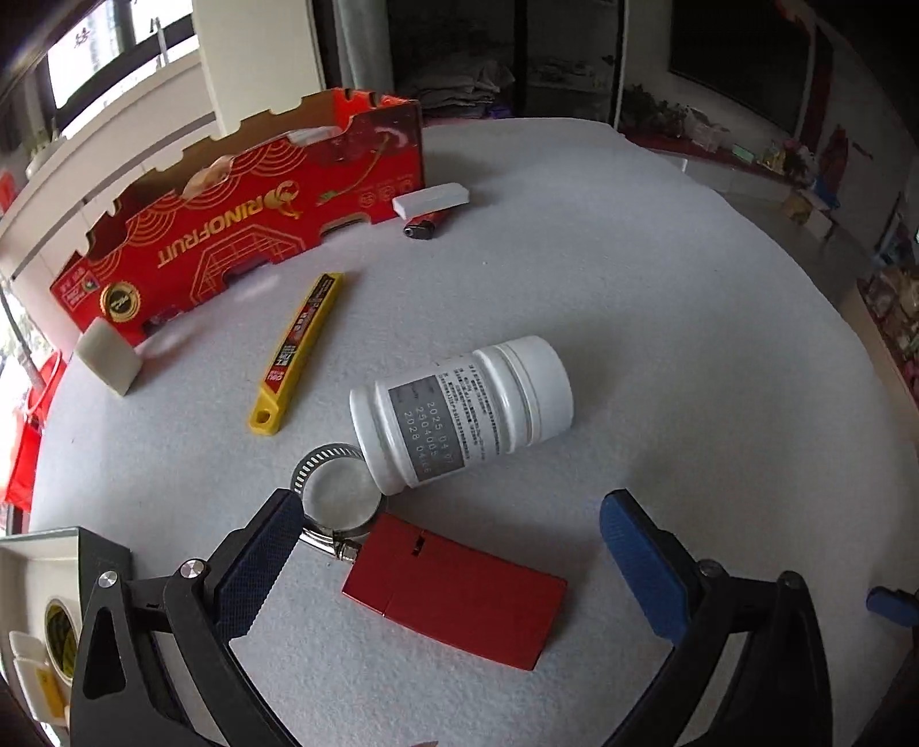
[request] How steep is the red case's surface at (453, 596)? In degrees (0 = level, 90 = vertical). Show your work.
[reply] Normal (right, down, forward): x=-0.01, y=-0.59, z=-0.81
Up: x=-0.03, y=-0.59, z=-0.81
Result: 1 deg
